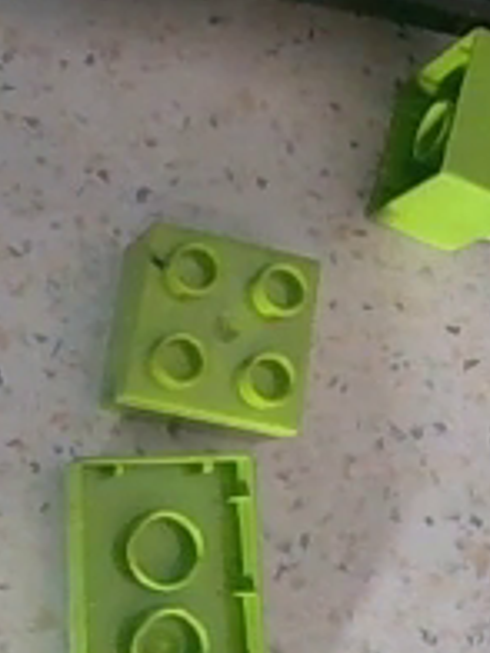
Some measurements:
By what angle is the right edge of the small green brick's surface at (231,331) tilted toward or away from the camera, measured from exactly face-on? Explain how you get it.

Normal (right, down, forward): x=0.29, y=-0.17, z=-0.94
Result: Away by 17 degrees.

